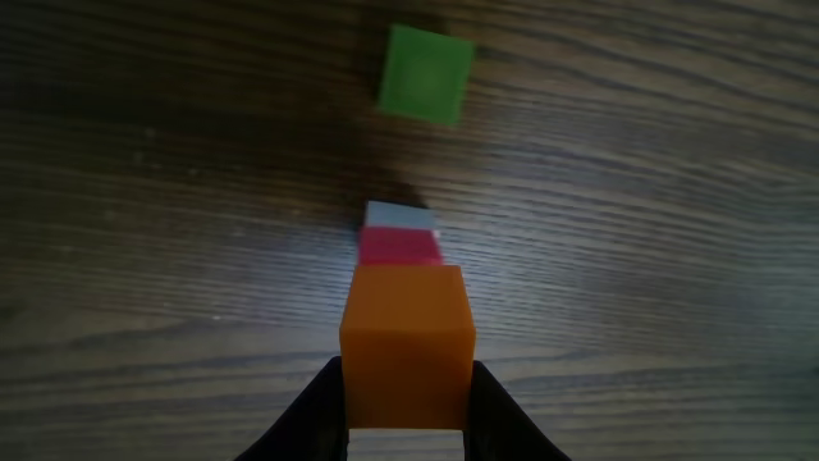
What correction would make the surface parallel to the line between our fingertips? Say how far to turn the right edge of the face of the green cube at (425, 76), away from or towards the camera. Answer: Turn it towards the camera by 8 degrees.
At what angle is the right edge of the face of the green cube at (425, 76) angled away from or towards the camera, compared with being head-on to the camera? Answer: Away by 7 degrees.
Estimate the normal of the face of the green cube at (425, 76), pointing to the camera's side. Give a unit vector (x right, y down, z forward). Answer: (0.09, 0.32, -0.94)
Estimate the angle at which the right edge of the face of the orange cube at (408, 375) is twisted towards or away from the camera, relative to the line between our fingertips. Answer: Away by 3 degrees.
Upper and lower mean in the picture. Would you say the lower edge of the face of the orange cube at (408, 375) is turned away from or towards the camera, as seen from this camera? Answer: Away.
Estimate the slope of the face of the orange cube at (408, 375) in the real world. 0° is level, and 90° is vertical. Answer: 4 degrees.
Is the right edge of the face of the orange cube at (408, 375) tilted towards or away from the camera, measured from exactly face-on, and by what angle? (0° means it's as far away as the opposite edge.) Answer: Away by 1 degree.
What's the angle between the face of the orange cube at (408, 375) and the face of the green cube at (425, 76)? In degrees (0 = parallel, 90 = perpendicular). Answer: 4 degrees.
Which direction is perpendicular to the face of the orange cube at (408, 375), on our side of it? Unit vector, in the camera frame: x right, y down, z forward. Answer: (0.02, 0.30, -0.95)
